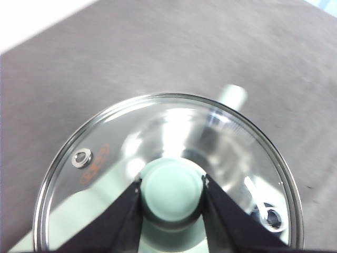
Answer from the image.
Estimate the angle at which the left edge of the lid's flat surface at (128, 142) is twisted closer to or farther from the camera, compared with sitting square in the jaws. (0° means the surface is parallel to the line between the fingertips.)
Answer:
Closer by 1 degree.
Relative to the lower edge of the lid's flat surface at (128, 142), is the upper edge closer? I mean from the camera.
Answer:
No.
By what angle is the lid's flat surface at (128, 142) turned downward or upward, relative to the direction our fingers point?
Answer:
Up by 45 degrees.
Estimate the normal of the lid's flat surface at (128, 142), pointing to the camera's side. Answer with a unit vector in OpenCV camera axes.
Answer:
(-0.01, -0.42, -0.91)
